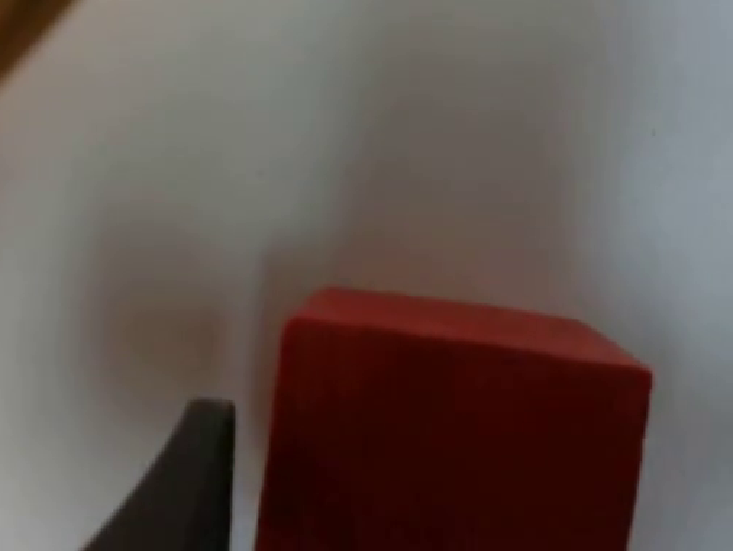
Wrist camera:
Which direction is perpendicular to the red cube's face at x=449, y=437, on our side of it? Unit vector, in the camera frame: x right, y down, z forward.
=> [-0.06, 0.03, -1.00]
